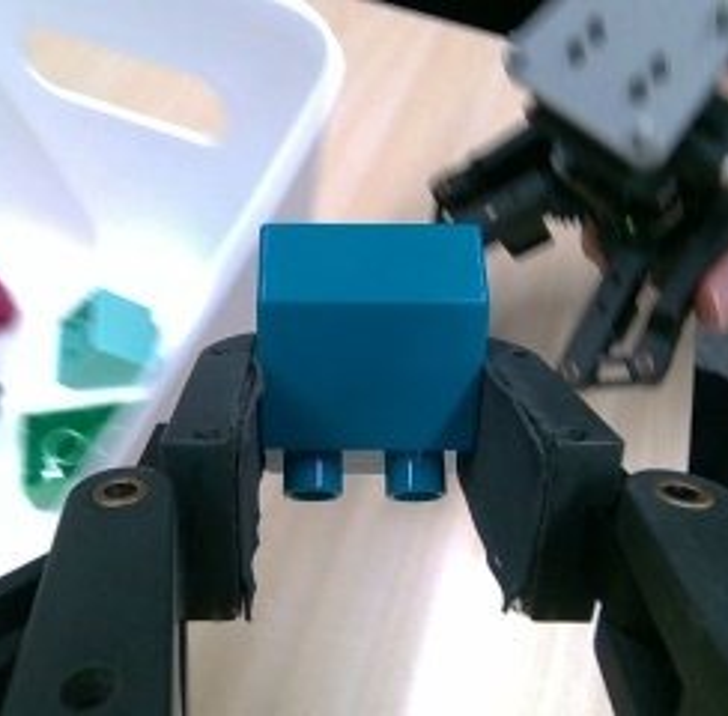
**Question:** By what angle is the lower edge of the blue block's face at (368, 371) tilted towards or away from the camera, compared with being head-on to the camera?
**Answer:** 19 deg away from the camera

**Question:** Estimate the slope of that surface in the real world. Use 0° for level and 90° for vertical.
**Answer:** 50 deg

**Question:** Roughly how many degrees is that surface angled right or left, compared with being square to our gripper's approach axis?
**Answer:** 0 deg

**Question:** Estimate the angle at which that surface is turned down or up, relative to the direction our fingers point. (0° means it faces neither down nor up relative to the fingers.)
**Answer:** 1 deg up

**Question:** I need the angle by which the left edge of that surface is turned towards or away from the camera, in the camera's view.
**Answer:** 6 deg towards the camera

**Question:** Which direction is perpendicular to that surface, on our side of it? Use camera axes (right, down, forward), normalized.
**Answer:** [0.08, 0.31, -0.95]

